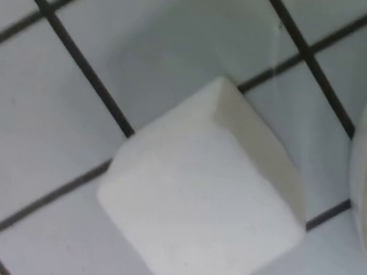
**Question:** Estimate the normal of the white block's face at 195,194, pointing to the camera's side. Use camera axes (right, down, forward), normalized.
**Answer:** (-0.12, 0.33, -0.94)

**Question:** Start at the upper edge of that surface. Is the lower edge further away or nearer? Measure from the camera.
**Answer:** Further away.

